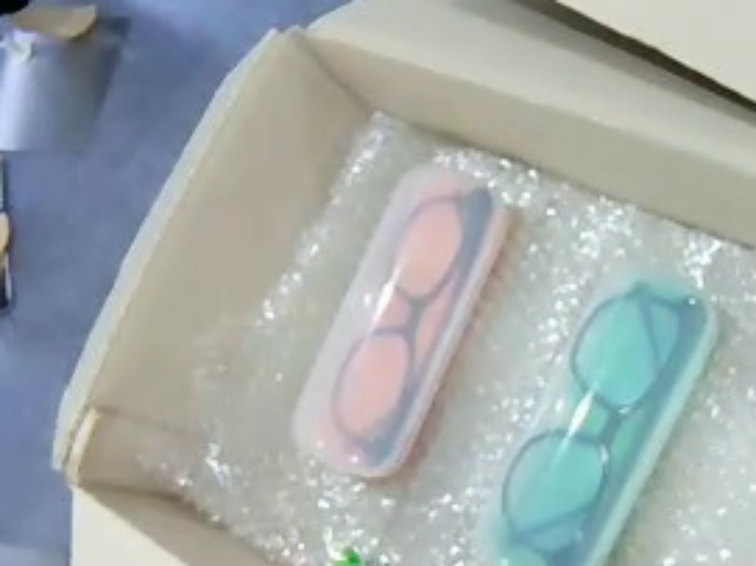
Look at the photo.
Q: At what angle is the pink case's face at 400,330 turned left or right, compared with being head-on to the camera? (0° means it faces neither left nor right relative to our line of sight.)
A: Left by 25°.
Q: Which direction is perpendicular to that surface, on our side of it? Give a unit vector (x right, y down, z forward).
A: (-0.42, -0.28, -0.86)
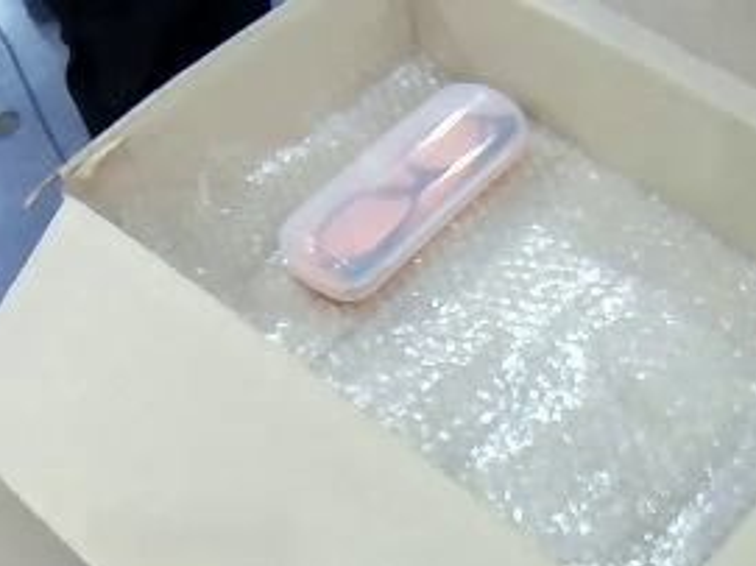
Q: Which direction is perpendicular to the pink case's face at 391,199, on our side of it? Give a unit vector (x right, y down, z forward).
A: (-0.09, -0.56, -0.82)
